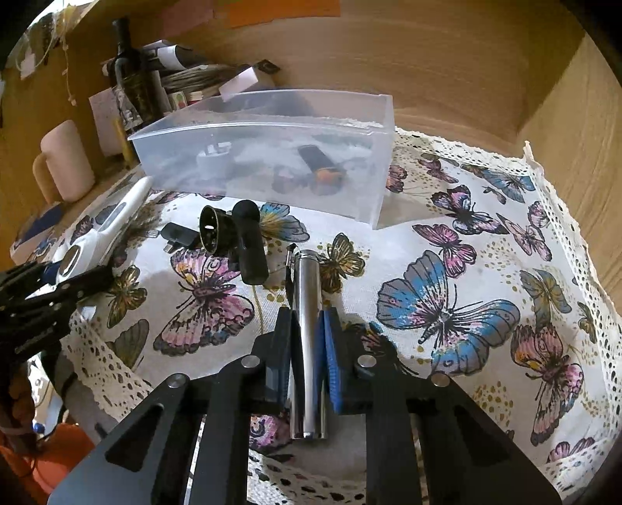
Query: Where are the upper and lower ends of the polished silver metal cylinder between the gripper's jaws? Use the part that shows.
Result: (306,249) and (308,438)
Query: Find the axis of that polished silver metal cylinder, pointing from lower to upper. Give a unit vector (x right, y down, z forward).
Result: x=-0.03, y=-0.74, z=0.68
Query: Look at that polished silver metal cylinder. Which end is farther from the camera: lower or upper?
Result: The upper end
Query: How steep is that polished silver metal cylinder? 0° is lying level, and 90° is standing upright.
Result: 0°
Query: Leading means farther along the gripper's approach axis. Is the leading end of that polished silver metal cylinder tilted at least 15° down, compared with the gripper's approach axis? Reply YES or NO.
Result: NO
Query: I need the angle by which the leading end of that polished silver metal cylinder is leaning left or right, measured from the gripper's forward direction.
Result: Left by 1°
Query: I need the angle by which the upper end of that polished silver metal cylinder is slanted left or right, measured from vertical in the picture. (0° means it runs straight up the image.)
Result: Left by 1°
